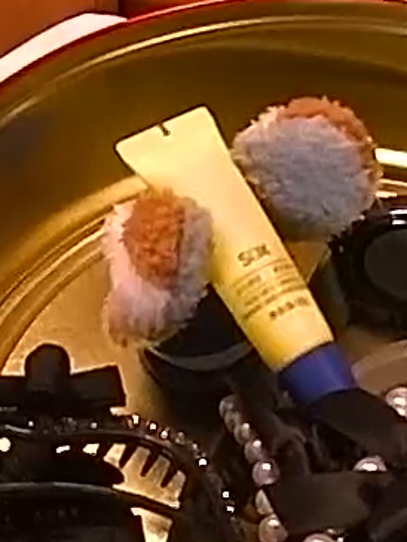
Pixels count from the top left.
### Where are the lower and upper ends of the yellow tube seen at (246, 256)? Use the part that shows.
(322, 400) and (169, 113)

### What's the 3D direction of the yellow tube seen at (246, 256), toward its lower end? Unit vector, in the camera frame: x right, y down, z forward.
[0.42, 0.83, -0.36]

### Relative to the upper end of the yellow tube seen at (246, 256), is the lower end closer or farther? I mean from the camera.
Closer

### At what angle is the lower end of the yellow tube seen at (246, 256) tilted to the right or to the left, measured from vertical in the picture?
28° to the right

